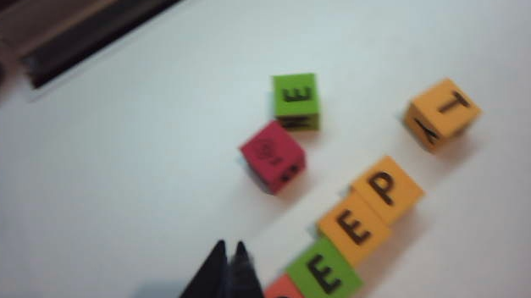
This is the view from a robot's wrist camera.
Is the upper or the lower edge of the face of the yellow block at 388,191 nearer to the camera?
lower
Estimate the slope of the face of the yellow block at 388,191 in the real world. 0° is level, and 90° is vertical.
1 degree
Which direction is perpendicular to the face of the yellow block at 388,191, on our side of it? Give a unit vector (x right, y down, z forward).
[-0.12, -0.34, -0.93]
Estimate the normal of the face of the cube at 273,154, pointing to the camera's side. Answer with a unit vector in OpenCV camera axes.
[-0.11, -0.32, -0.94]
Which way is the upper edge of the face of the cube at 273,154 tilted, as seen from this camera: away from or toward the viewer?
away
